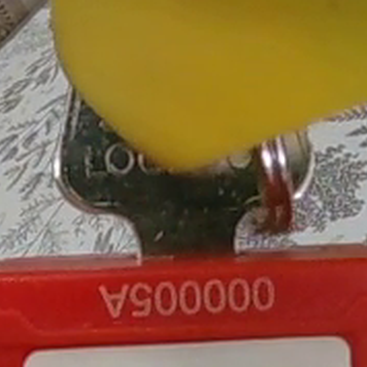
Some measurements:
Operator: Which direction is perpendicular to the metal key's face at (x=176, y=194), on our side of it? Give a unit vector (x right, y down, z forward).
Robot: x=-0.06, y=0.17, z=-0.98
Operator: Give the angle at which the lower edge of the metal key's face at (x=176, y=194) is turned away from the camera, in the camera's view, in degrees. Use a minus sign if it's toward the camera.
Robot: 10
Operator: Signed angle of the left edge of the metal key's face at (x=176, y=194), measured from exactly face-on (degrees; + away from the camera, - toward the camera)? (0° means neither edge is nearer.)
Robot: 4
